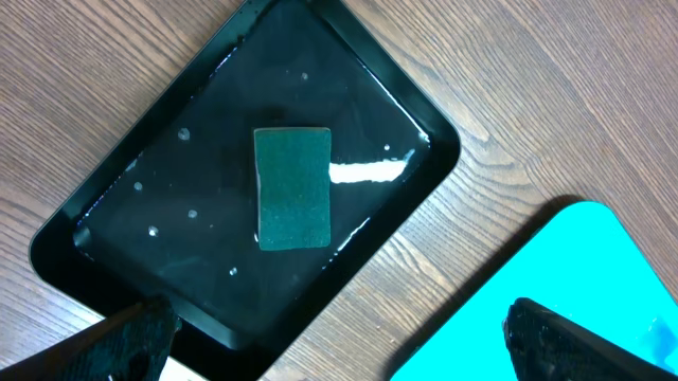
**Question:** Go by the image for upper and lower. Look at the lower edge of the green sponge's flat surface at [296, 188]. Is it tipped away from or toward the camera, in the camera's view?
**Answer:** away

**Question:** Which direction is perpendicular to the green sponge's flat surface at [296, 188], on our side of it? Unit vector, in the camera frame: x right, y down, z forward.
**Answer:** (0.22, 0.21, -0.95)

